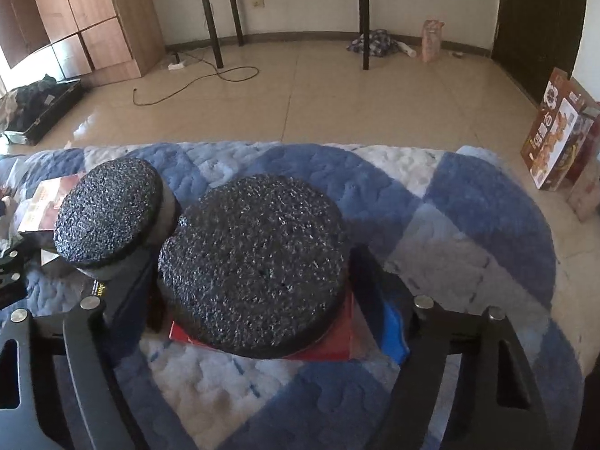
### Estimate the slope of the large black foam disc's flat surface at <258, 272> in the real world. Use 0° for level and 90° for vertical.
3°

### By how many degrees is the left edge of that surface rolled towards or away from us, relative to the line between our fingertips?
away by 12°

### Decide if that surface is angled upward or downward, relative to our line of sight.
up

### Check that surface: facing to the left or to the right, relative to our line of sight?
left

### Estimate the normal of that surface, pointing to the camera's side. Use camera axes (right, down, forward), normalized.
[-0.07, -0.48, -0.88]

